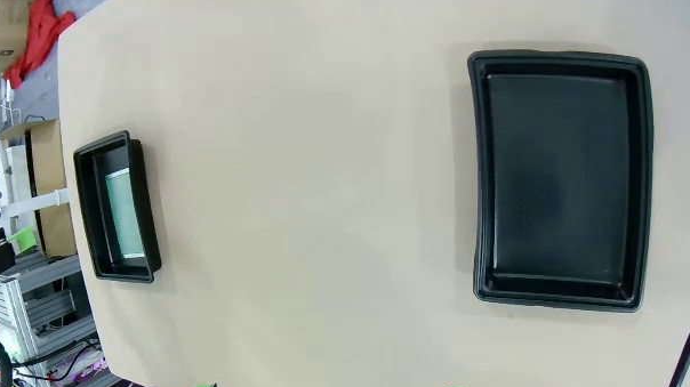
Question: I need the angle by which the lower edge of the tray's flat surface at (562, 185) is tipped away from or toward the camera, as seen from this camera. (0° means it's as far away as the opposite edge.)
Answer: 5° away from the camera.

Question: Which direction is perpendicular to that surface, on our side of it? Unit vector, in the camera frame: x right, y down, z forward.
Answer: (-0.37, 0.11, -0.92)

